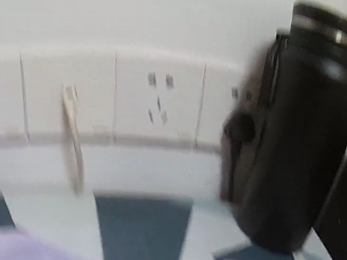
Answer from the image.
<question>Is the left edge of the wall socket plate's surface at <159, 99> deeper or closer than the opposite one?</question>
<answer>closer</answer>
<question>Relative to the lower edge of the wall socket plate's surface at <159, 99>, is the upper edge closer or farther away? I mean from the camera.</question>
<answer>closer</answer>
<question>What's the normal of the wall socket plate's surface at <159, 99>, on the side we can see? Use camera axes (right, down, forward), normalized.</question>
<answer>x=0.21, y=0.25, z=-0.95</answer>
